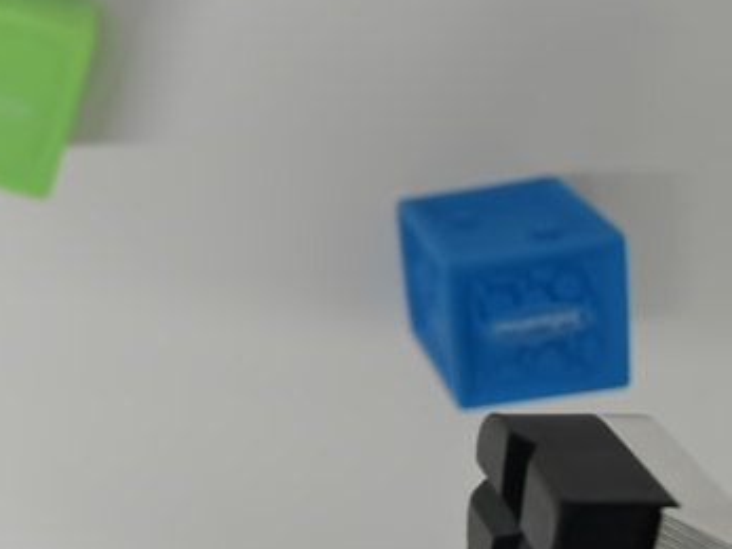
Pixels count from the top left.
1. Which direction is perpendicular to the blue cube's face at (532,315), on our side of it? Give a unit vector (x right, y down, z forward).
(0.21, 0.42, -0.88)
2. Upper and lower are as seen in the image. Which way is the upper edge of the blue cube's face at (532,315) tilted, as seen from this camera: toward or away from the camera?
toward the camera
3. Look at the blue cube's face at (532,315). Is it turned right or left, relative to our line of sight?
right
